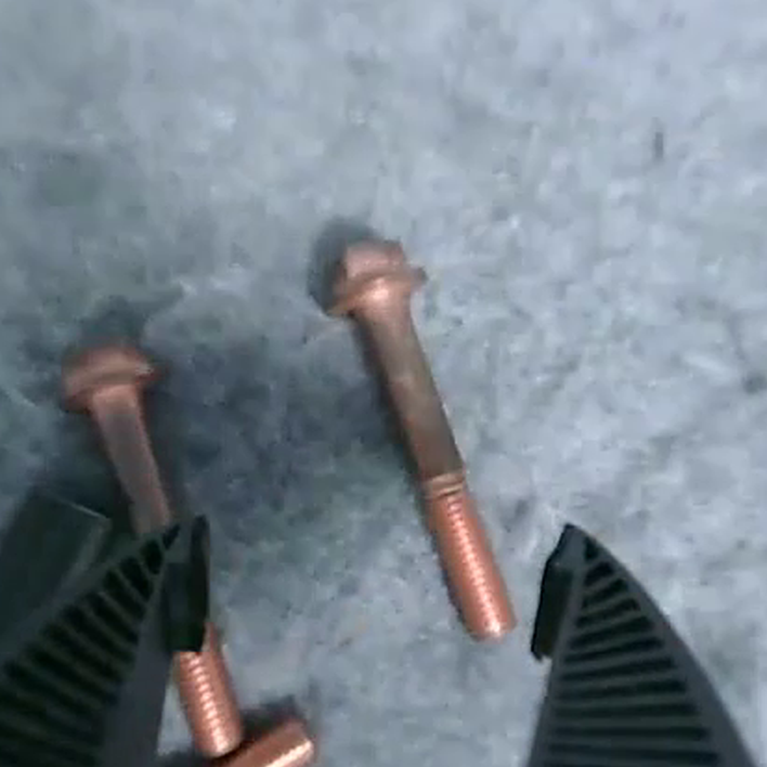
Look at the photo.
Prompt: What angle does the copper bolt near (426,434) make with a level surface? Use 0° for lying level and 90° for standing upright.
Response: 6 deg

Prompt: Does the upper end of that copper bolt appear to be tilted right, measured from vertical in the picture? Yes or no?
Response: no

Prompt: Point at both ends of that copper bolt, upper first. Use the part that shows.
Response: (362,241) and (494,638)

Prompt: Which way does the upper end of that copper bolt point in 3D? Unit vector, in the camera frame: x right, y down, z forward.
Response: x=-0.31, y=-0.95, z=0.09

